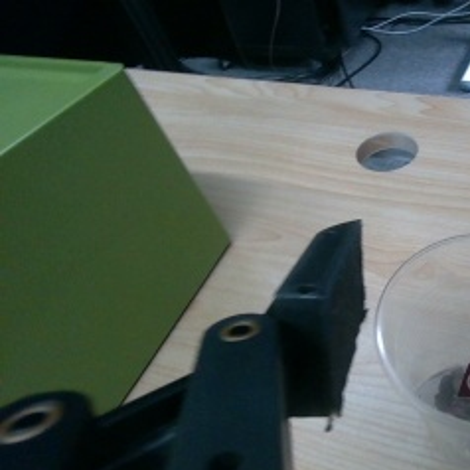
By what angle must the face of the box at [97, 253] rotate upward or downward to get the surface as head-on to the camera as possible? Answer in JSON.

{"turn": "up", "degrees": 11}

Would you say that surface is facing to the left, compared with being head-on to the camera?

No.

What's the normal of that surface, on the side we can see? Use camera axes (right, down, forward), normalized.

[0.80, 0.13, -0.58]

